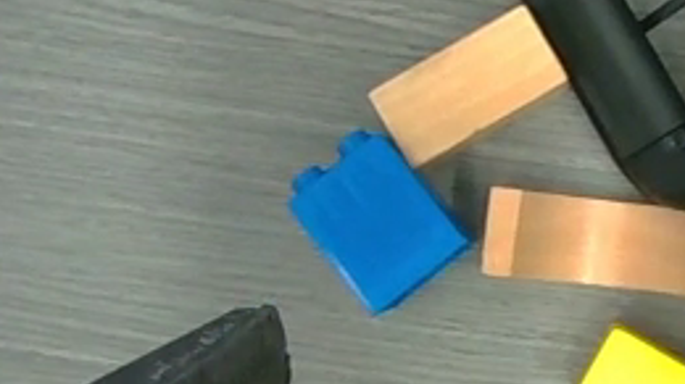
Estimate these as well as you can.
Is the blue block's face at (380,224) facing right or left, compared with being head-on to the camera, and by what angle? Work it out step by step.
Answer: Normal (right, down, forward): x=-0.21, y=-0.09, z=-0.97
Result: Left by 11°.
